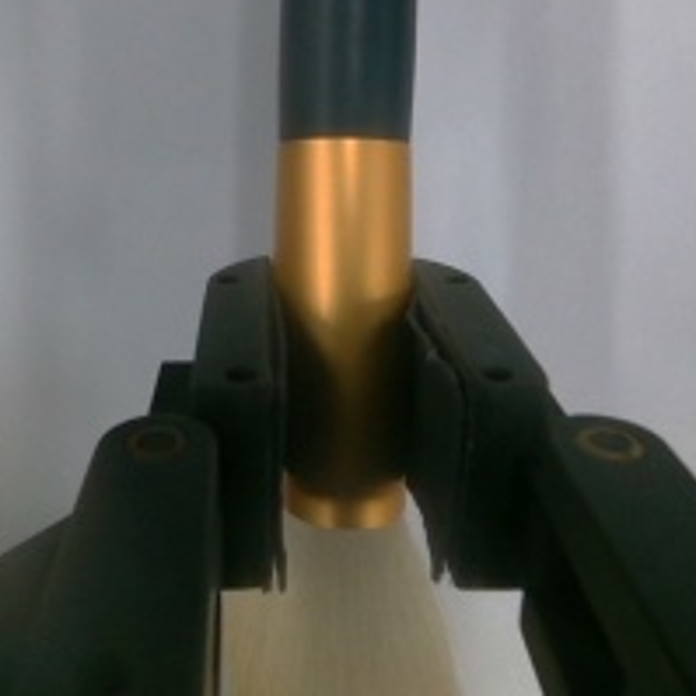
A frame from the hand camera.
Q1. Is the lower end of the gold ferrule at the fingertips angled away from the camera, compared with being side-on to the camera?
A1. yes

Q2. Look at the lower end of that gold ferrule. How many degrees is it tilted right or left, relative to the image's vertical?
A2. right by 1°

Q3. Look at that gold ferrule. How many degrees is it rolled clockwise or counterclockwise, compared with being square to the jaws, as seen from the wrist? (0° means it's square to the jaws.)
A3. counterclockwise by 3°

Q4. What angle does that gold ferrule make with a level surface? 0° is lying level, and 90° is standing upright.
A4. 17°

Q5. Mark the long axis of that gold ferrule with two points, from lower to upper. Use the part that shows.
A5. (x=350, y=526) and (x=342, y=138)

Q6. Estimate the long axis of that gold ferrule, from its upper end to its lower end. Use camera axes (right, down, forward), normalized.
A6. [0.01, 0.92, 0.39]

